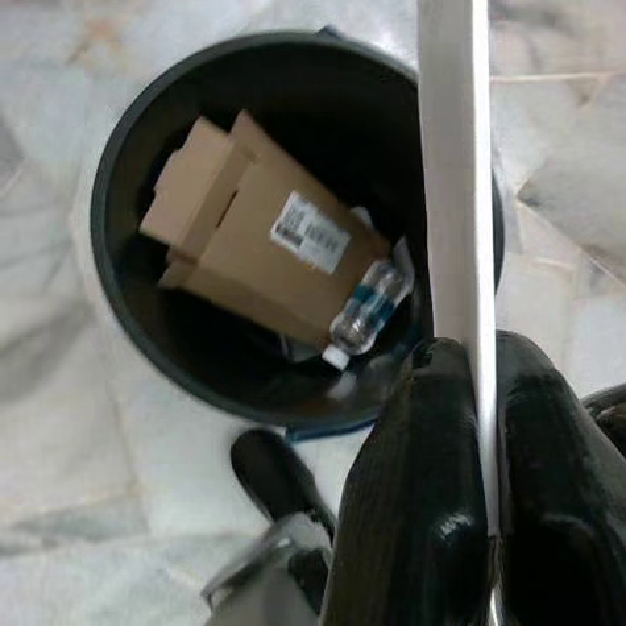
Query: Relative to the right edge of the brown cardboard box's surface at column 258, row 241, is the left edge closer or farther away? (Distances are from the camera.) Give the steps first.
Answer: Normal (right, down, forward): (0.68, 0.28, -0.67)
Result: Closer.
